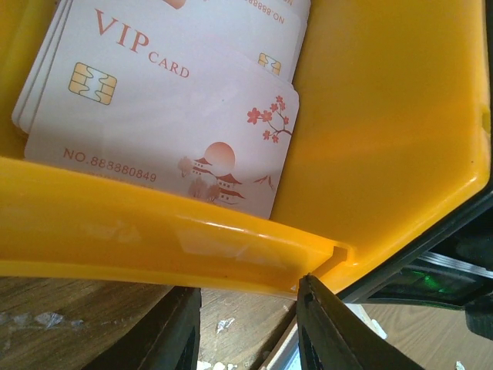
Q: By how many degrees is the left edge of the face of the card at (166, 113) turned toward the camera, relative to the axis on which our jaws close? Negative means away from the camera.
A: 31
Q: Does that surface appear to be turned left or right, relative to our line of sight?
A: Right
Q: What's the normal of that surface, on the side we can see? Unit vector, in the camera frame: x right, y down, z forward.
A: x=0.51, y=0.01, z=-0.86
